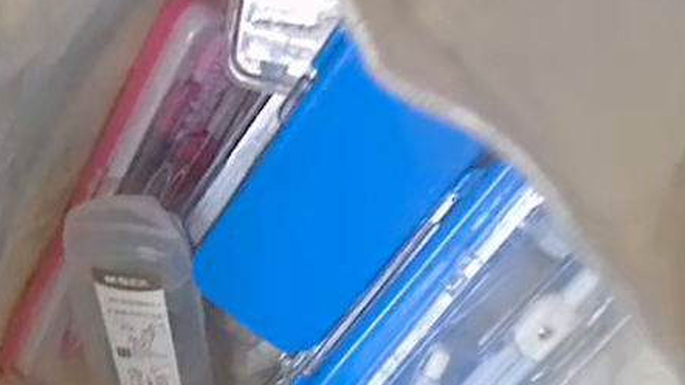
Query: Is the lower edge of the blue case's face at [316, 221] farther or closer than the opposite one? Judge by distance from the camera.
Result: Farther
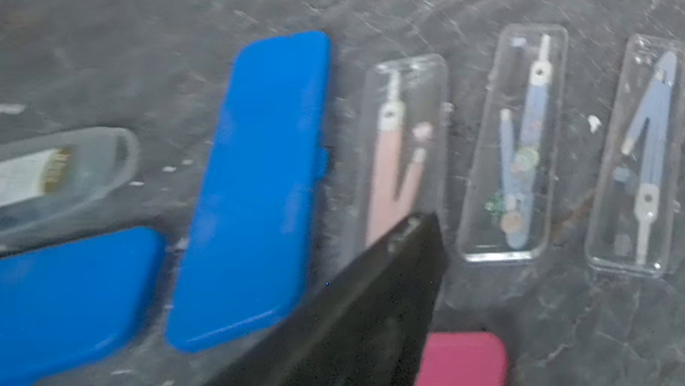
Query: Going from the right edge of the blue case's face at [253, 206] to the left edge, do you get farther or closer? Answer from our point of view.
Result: Farther
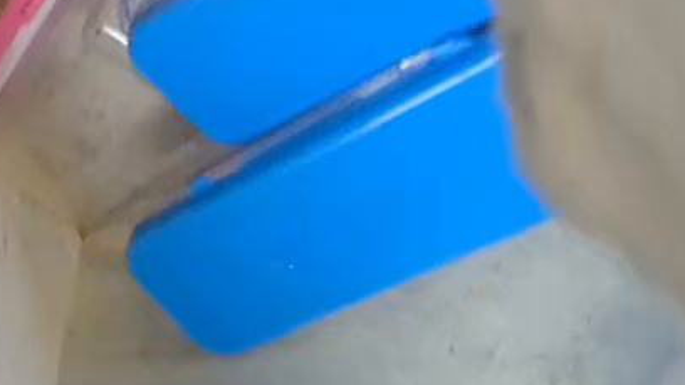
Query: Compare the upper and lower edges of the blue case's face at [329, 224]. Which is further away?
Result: The lower edge
